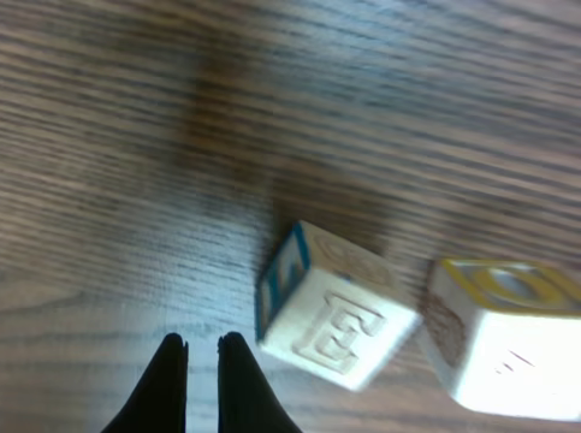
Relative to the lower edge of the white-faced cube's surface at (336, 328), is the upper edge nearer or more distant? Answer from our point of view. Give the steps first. Normal (right, down, forward): x=0.08, y=0.29, z=-0.95
Result: Nearer.
